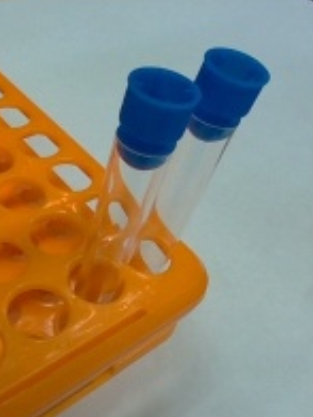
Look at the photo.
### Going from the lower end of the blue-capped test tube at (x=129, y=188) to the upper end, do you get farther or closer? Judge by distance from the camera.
closer

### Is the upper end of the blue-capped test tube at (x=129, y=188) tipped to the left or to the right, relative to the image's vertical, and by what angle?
20° to the right

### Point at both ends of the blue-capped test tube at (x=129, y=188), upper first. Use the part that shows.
(x=170, y=71) and (x=89, y=300)

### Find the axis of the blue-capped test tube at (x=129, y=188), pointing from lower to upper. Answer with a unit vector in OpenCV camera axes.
(0.27, -0.61, -0.74)

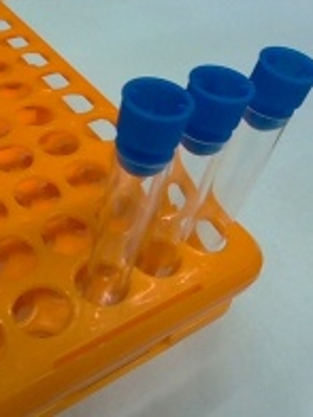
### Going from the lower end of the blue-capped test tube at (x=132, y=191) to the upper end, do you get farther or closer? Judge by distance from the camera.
closer

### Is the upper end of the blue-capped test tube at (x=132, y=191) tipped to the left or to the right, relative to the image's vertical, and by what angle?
15° to the right

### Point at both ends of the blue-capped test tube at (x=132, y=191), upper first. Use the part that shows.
(x=162, y=79) and (x=100, y=305)

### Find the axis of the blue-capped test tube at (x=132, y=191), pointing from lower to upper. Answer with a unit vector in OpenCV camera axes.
(0.22, -0.62, -0.76)

